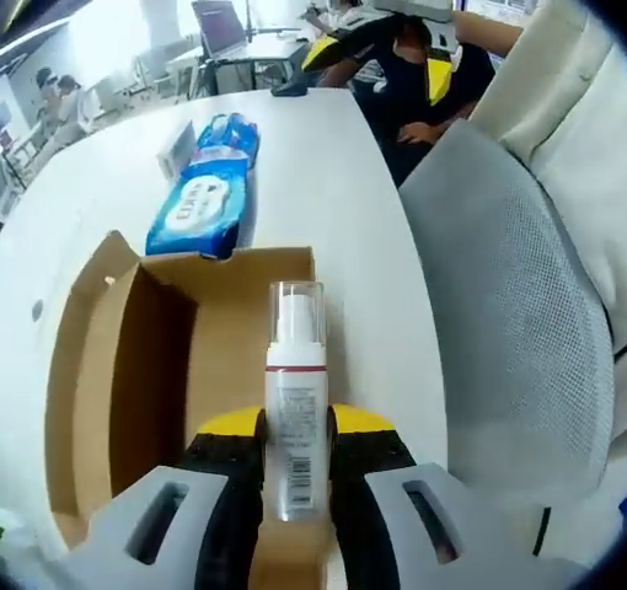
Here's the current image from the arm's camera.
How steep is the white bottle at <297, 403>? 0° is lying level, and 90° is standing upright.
4°
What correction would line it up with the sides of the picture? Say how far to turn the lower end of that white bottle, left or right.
0°
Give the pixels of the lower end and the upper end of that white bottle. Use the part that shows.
<296, 520> and <297, 282>
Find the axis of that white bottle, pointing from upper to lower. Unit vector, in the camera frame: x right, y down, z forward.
(0.02, 0.92, -0.39)
